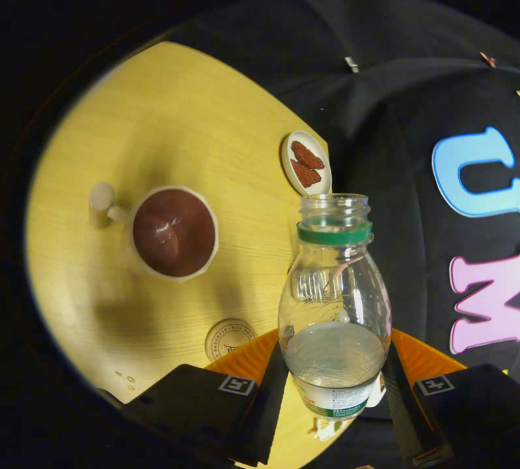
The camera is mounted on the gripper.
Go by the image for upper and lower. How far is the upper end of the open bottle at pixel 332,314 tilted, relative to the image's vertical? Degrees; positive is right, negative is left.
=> 2
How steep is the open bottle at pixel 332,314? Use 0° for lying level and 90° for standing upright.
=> 12 degrees
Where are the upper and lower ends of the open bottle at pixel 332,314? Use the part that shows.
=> 337,193 and 329,429
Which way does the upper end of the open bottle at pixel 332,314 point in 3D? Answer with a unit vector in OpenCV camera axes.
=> (0.03, -1.00, 0.00)
